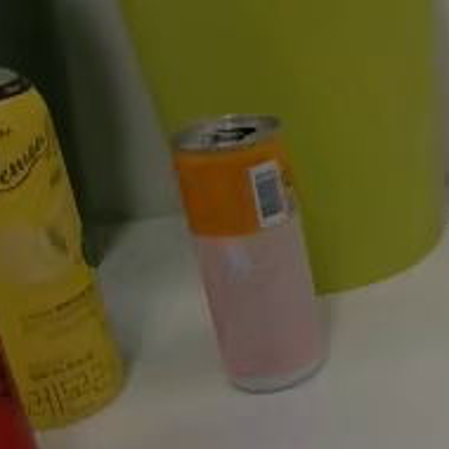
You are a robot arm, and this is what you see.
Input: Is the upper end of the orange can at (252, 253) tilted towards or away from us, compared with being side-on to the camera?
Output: Towards.
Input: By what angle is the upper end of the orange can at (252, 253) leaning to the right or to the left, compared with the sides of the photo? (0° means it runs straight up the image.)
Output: Left by 13 degrees.
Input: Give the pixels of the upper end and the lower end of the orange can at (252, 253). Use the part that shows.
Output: (221, 116) and (282, 389)
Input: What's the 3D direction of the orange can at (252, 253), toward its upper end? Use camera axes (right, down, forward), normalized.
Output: x=-0.20, y=-0.91, z=-0.36
